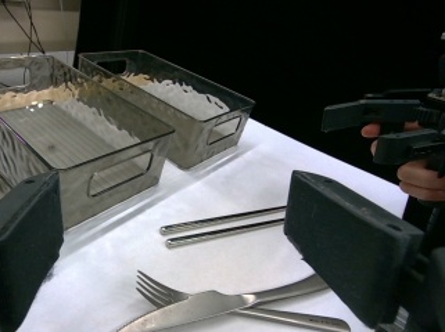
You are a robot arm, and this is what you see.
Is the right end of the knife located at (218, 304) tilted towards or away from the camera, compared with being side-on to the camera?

away from the camera

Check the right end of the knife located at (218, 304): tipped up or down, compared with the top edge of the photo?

up

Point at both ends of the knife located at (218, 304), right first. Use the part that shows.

(326, 283) and (117, 323)

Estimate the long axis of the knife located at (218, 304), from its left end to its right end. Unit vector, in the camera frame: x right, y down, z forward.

(0.81, 0.02, 0.59)

